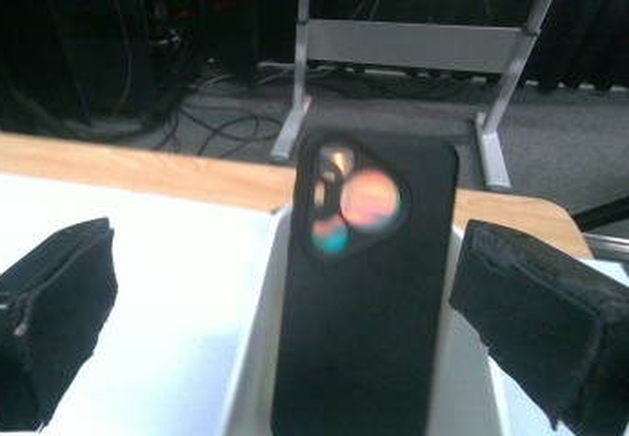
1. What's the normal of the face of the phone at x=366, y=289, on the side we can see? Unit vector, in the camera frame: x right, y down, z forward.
[0.07, -0.01, -1.00]
